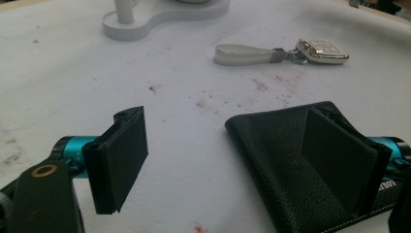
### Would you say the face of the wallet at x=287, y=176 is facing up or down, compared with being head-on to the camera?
up

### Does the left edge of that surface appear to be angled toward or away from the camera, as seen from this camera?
toward

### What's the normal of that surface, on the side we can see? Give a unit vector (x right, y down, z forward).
x=0.12, y=-0.65, z=-0.75

